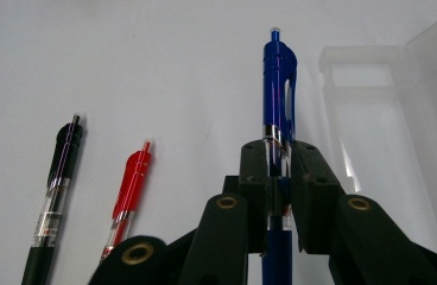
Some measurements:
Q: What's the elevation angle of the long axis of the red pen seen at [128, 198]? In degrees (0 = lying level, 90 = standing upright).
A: 4 degrees.
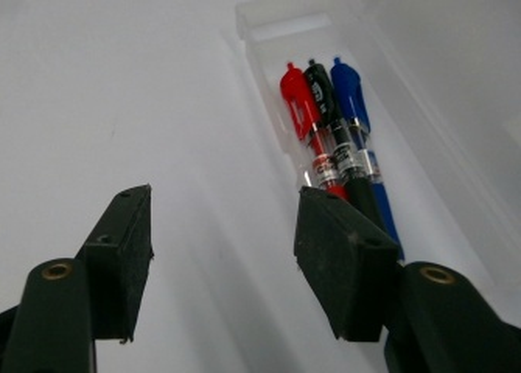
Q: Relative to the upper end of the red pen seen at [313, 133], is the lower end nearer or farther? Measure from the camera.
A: Nearer.
